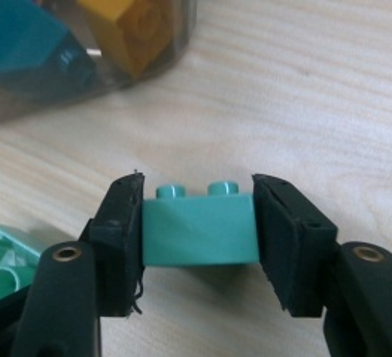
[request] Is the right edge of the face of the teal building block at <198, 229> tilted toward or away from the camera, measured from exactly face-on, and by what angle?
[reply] Away by 2°.
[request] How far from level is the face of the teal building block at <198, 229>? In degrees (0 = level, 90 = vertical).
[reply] 5°.
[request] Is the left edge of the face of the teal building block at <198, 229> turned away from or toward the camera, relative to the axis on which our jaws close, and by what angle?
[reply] Away by 3°.
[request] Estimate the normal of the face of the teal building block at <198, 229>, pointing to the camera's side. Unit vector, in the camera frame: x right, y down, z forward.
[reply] x=0.03, y=-0.29, z=-0.96
